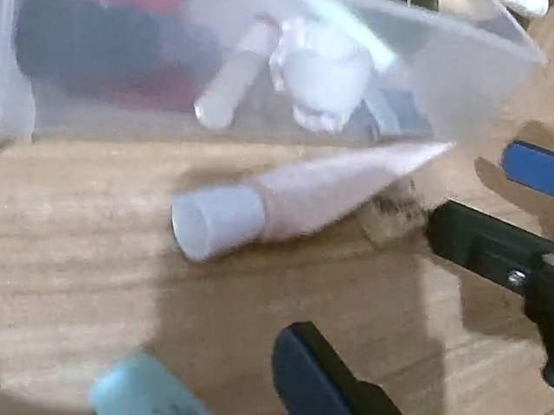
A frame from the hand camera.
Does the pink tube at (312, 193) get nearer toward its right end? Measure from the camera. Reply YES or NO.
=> NO
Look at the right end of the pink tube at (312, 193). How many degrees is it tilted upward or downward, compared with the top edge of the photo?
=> 18 degrees up
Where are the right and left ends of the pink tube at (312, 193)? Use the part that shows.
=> (448, 146) and (173, 236)
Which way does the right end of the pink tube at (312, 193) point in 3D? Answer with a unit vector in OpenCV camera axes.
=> (0.67, -0.21, 0.72)
